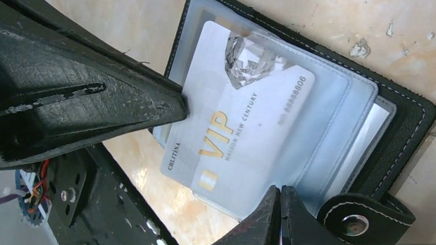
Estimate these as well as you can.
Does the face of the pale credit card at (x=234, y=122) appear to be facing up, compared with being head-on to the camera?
no

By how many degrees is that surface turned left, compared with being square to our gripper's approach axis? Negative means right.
17

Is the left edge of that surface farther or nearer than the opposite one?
farther

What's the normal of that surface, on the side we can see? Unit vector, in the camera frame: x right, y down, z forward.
(-0.45, 0.20, -0.87)

